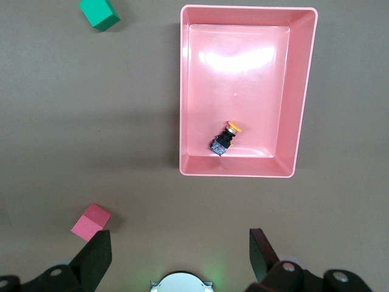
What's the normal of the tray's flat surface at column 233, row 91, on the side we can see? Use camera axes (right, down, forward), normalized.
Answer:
(-0.03, 0.29, -0.96)
